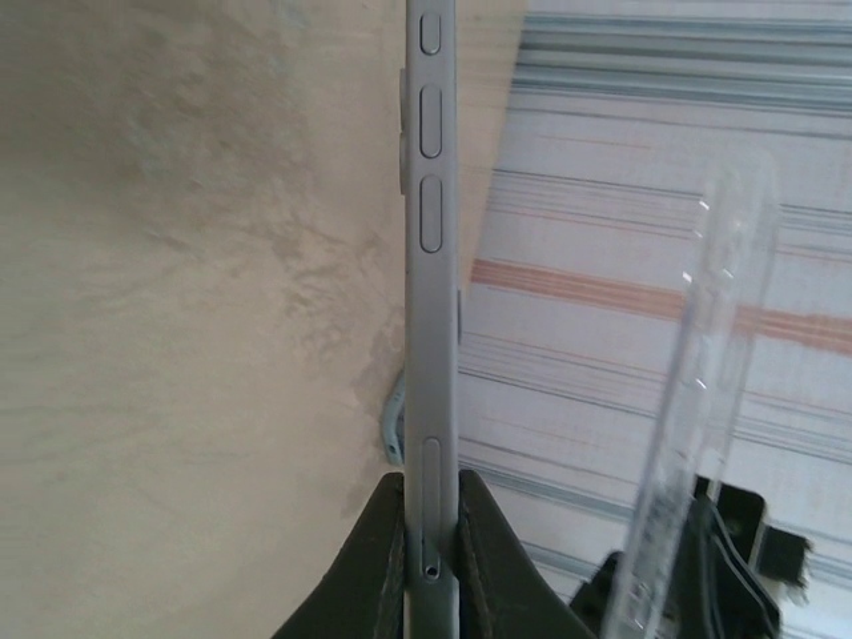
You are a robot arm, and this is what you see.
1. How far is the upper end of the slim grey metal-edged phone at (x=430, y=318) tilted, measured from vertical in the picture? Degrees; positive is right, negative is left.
0
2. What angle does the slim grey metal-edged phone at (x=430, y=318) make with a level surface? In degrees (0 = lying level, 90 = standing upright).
12 degrees
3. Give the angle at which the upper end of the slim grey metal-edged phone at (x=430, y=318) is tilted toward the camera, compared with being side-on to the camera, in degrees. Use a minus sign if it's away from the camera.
-3
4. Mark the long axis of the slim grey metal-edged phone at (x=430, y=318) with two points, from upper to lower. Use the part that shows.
(x=430, y=0) and (x=431, y=638)
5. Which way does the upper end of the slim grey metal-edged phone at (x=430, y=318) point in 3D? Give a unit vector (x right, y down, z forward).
[0.00, -1.00, 0.03]
